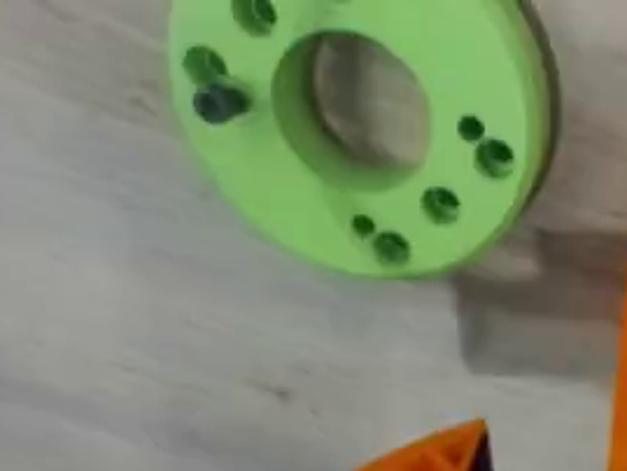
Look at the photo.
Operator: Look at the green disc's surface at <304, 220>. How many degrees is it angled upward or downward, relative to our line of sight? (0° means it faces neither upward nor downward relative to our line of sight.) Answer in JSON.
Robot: {"direction": "down", "degrees": 24}
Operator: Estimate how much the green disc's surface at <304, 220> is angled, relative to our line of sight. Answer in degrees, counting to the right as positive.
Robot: -25
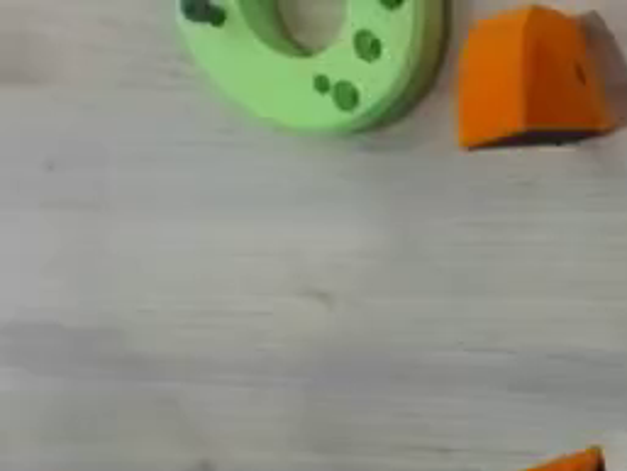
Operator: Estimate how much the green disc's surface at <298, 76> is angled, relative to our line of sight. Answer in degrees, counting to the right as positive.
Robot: -32
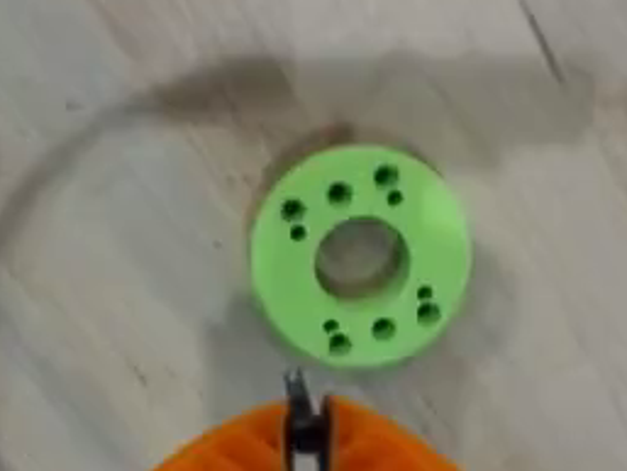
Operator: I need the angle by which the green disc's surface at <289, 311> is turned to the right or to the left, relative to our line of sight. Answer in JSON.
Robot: {"direction": "right", "degrees": 3}
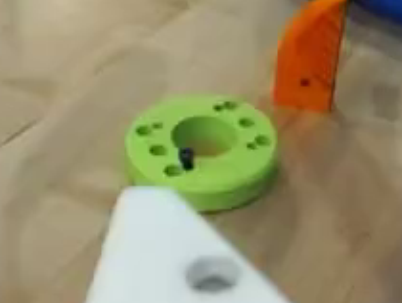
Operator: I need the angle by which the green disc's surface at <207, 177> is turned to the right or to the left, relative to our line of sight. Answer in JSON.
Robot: {"direction": "right", "degrees": 2}
